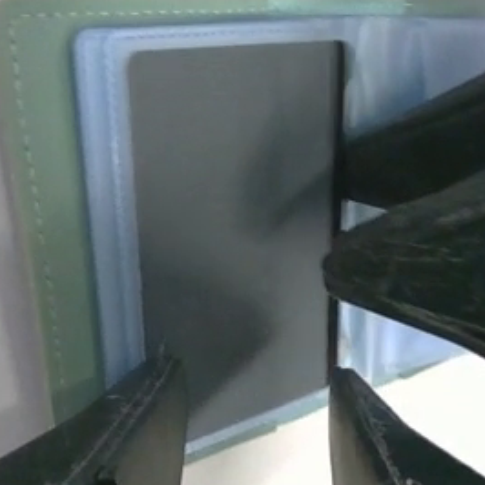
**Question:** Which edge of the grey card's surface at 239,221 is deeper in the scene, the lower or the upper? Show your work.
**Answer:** Normal (right, down, forward): (0.56, 0.21, -0.80)
Result: lower

